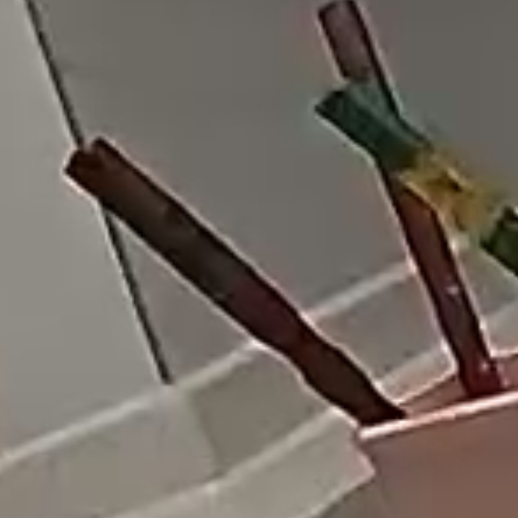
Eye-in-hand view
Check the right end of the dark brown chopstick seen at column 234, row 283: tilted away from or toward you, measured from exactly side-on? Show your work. Ends: right column 390, row 424; left column 76, row 147
Axis, left to right (right, down, forward): [0.71, 0.69, 0.17]
Result: Away
